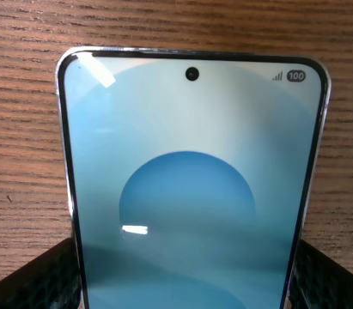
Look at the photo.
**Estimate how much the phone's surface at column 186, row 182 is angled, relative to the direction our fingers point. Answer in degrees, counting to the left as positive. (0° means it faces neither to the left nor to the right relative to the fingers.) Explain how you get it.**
Normal (right, down, forward): [-0.03, 0.35, -0.94]
Fingers: [0.04, -0.44, 0.90]
Result: 0

